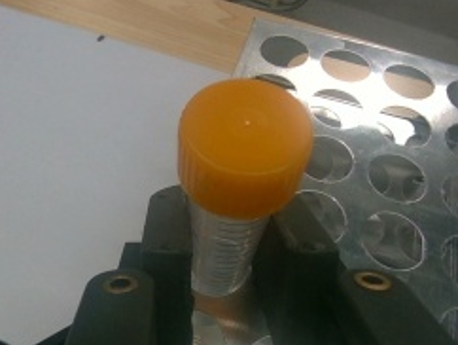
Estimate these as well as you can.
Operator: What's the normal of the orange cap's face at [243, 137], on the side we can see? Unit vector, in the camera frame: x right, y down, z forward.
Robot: [0.10, -0.55, -0.83]
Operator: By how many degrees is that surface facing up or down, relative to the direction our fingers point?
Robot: Up by 44°.
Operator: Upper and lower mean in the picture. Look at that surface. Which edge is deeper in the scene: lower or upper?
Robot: The upper edge.
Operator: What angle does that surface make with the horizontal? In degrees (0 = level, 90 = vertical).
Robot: 3°.
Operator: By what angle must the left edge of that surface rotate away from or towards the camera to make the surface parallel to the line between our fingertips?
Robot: Turn it away from the camera by 1°.
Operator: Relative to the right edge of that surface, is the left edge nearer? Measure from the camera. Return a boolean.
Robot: True
